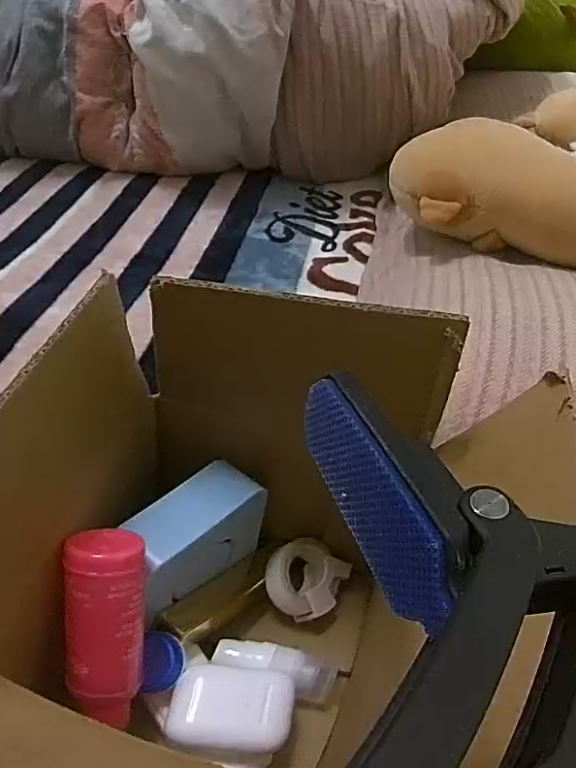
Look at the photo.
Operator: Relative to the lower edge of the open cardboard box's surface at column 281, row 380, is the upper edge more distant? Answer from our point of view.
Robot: No
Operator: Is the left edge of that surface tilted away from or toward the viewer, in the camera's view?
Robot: Away from the viewer
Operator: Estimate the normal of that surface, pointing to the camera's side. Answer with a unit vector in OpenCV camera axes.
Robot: x=-0.22, y=0.62, z=-0.75
